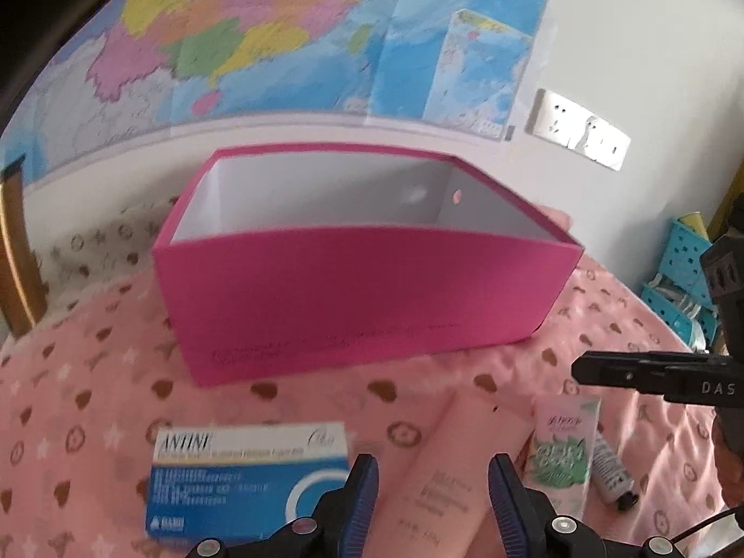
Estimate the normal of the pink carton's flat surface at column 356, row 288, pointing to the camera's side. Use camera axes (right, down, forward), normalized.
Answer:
x=0.26, y=0.55, z=-0.79
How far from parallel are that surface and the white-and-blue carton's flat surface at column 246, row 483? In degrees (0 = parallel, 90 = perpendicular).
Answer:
88°
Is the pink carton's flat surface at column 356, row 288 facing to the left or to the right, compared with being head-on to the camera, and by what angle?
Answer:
to the right by 16°
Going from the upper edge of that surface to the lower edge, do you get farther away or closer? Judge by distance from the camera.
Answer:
farther away
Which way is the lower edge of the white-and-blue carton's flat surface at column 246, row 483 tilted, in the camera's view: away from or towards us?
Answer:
towards us
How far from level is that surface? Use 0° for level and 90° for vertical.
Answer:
1°
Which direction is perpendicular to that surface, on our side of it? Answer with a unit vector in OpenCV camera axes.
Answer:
x=0.13, y=-0.85, z=-0.51
